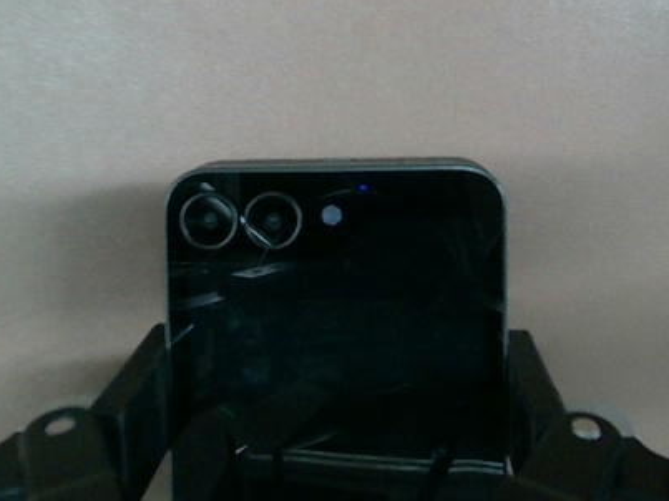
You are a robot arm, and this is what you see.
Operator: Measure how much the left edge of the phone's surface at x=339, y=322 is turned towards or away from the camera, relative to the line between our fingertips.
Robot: 1° towards the camera.
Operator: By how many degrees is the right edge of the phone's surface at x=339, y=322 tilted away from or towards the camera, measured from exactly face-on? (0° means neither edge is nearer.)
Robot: 3° towards the camera.
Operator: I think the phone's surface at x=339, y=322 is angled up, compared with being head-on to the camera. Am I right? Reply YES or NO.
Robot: NO
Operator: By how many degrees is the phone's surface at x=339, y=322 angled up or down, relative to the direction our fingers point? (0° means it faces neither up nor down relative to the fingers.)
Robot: 7° up.
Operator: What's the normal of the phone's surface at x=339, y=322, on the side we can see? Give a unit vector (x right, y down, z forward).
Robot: [-0.06, 0.18, -0.98]
